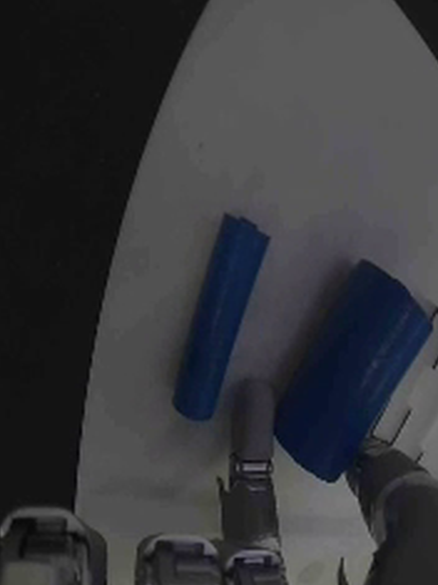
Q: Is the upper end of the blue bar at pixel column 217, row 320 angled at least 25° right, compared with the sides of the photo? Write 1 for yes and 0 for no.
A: 0
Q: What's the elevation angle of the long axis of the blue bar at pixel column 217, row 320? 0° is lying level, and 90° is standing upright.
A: 1°
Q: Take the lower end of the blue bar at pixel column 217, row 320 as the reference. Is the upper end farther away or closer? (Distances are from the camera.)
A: closer
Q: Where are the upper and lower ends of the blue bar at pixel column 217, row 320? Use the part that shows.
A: column 248, row 220 and column 190, row 418
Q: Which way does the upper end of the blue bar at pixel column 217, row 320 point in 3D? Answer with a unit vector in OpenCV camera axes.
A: x=0.34, y=-0.93, z=-0.13
